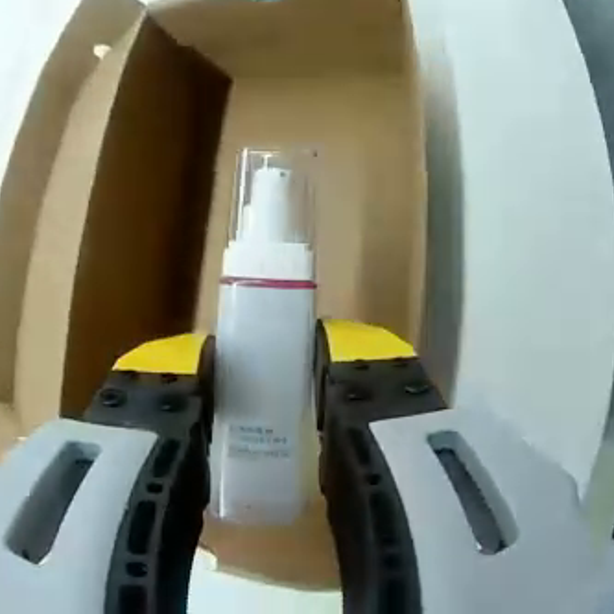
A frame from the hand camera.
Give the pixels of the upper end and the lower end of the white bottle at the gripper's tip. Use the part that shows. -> (272, 150) and (258, 523)
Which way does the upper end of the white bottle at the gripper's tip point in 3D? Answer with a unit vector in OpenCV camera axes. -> x=0.01, y=-1.00, z=0.01
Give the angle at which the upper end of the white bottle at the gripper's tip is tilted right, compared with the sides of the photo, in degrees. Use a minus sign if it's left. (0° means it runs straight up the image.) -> 2
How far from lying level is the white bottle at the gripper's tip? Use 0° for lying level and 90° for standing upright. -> 1°
